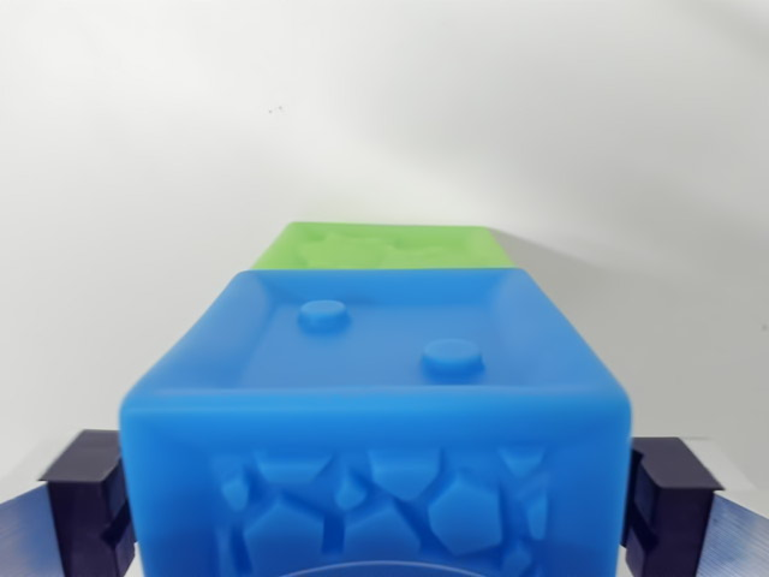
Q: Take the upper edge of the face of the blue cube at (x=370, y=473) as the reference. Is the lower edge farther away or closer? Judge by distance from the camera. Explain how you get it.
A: Normal (right, down, forward): [0.02, 0.26, -0.97]
Result: Farther away
